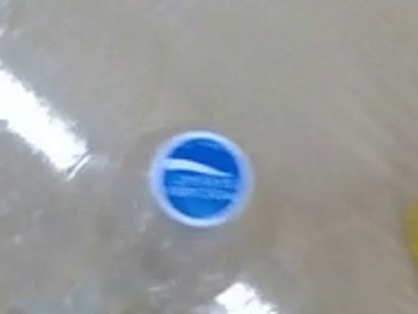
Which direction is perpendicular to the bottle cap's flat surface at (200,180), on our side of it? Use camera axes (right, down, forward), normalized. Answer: x=0.13, y=-0.17, z=-0.98
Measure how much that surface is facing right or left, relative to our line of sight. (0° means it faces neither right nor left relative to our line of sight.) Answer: 7 degrees right.
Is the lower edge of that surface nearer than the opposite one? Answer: Yes.
